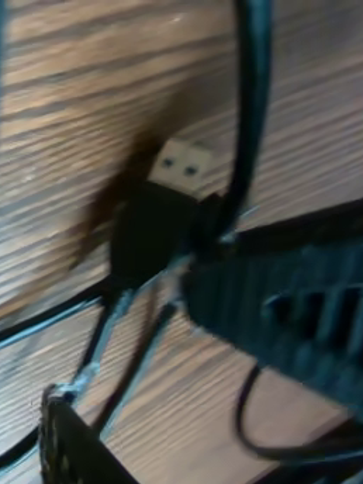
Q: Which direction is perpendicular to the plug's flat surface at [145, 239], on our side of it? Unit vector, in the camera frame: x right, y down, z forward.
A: (-0.10, 0.16, -0.98)
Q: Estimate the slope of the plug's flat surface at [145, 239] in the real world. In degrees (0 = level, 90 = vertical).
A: 56 degrees
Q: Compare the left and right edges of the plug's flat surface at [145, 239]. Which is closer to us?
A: the right edge
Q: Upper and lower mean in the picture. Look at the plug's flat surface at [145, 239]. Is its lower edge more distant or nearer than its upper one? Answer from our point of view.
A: more distant
